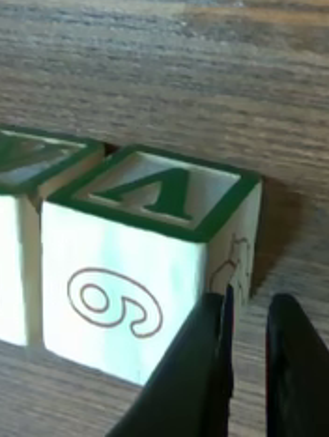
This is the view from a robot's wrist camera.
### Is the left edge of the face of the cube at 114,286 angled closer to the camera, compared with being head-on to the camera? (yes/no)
No

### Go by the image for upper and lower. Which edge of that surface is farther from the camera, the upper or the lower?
Lower

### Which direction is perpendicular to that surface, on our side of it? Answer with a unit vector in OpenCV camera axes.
(-0.43, 0.39, -0.81)

